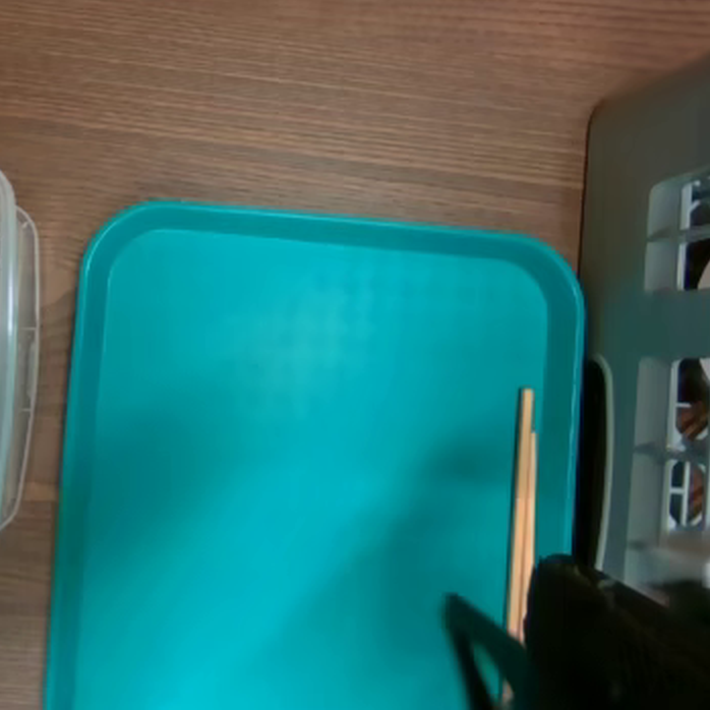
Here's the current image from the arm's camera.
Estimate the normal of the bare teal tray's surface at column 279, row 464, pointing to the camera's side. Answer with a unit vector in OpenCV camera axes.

(0.28, -0.02, -0.96)

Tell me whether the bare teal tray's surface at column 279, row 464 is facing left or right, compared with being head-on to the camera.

Right

